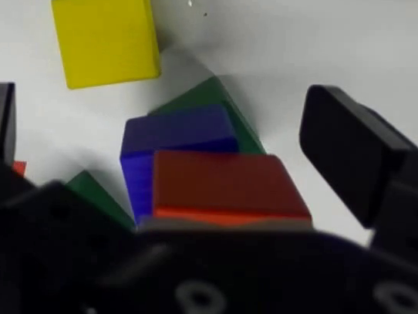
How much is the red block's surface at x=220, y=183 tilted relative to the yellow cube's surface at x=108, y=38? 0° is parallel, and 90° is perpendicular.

89 deg

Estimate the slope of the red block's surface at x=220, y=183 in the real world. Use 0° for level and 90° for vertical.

89 deg

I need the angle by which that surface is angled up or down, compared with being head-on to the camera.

up by 63 deg

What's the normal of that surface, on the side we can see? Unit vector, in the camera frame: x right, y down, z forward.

(0.04, -0.91, -0.41)

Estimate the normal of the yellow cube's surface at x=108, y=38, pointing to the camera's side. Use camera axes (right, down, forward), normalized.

(0.07, 0.40, -0.91)

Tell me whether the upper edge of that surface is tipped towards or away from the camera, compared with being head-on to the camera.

towards

